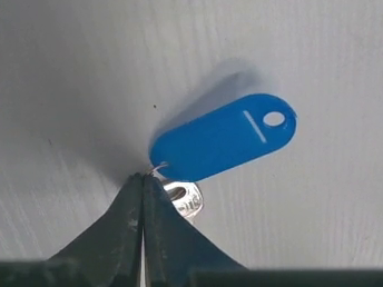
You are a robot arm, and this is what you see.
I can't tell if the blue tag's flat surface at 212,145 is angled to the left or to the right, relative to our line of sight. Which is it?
to the right

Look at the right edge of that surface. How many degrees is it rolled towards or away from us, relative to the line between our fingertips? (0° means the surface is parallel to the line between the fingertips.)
4° away from us

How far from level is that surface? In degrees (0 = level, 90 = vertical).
10°

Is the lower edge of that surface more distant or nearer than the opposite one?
more distant

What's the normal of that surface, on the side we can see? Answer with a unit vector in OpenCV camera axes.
(0.16, 0.46, -0.87)

